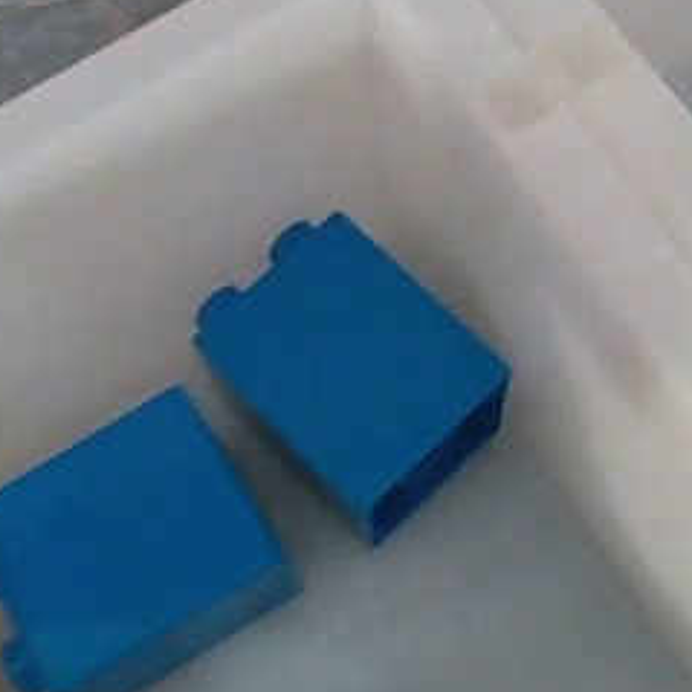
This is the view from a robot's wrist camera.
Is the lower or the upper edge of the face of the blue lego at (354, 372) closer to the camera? Lower
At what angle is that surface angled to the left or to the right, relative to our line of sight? Left by 2°
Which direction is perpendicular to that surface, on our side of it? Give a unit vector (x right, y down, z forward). (-0.04, -0.30, -0.95)
